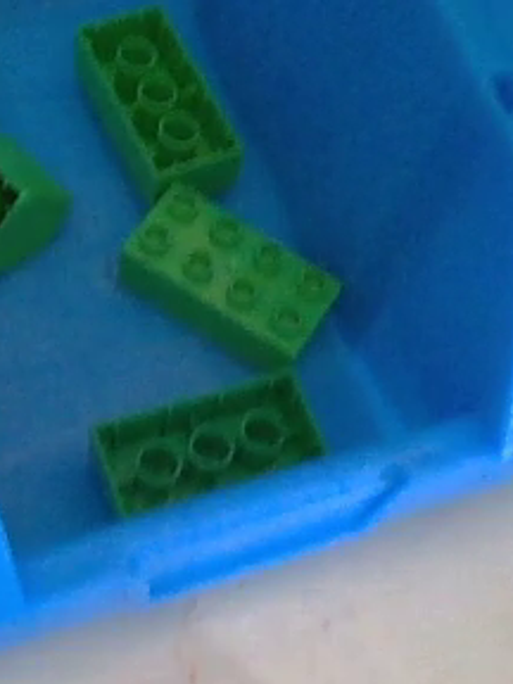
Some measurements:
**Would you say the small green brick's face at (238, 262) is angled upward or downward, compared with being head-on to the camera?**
Up.

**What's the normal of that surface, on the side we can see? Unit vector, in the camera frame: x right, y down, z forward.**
(0.17, -0.47, -0.87)

